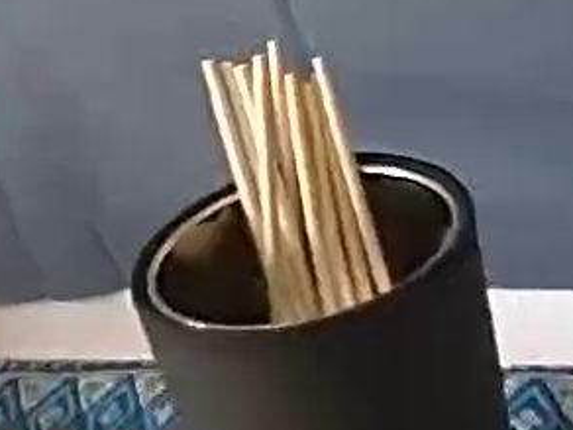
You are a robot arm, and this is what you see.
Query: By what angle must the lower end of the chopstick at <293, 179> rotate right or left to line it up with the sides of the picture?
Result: turn it left by 18°
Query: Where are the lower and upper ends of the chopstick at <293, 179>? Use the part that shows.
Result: <338, 313> and <249, 46>
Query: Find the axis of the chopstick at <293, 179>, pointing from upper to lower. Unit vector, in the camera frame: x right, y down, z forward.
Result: (0.32, 0.95, 0.01)
